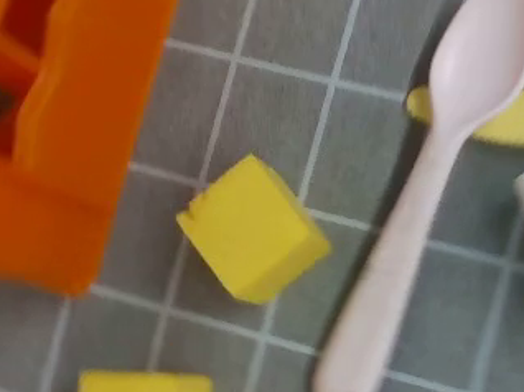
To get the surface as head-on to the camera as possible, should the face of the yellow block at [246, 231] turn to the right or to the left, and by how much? Turn it 18 degrees right.
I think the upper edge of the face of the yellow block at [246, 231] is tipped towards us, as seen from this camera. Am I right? No.
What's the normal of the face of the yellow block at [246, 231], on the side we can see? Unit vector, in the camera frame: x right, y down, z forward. (-0.29, -0.18, -0.94)
